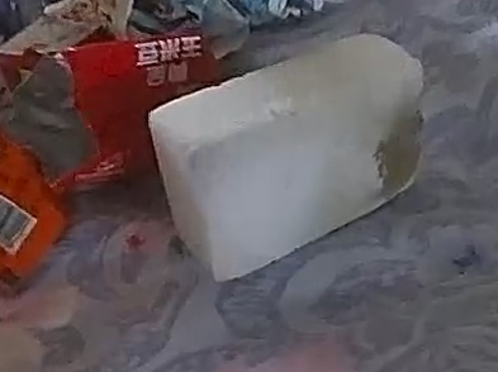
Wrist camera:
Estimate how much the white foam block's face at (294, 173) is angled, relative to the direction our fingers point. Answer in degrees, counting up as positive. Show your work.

Normal (right, down, forward): x=0.31, y=0.51, z=-0.81
Fingers: x=-0.03, y=-0.42, z=0.91
Result: -7

